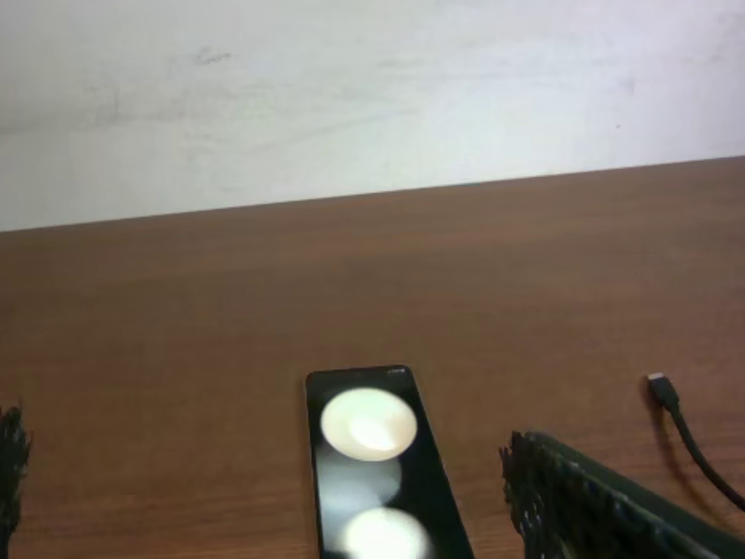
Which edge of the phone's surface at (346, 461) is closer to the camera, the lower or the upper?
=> lower
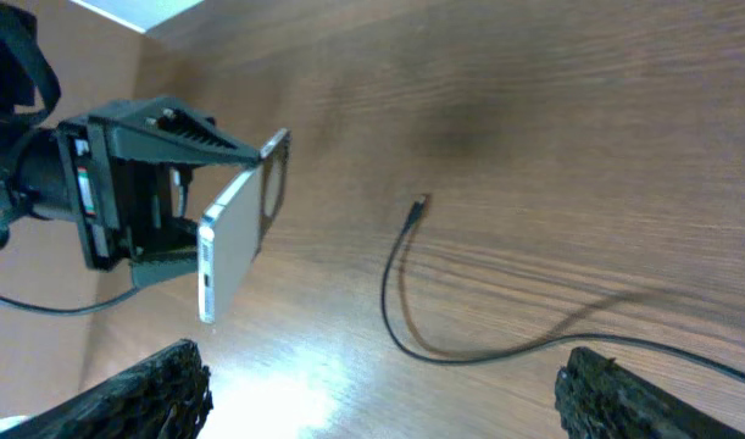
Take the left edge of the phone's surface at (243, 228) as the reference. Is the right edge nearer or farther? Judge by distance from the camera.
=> farther
